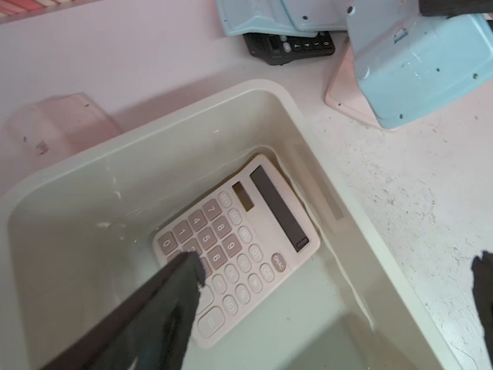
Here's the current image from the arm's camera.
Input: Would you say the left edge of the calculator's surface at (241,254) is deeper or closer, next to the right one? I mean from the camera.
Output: Deeper
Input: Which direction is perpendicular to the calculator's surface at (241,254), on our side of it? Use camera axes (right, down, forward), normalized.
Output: [-0.19, -0.25, -0.95]
